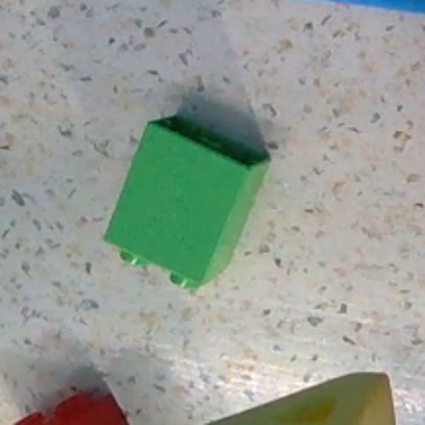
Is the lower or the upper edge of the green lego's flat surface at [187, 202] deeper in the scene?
lower
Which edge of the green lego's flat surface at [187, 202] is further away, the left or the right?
left
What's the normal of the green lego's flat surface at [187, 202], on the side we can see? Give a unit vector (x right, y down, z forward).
[-0.41, 0.23, -0.88]
